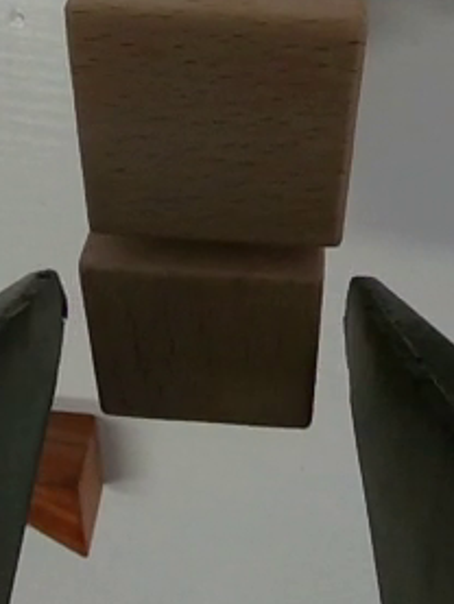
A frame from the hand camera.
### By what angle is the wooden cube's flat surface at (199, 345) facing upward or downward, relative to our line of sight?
Downward by 46 degrees.

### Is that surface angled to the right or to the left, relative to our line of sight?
To the left.

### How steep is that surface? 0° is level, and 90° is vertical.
2 degrees.

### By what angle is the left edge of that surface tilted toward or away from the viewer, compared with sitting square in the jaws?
Away from the viewer by 4 degrees.

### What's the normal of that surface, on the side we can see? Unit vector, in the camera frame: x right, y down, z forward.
(-0.09, 0.68, -0.73)

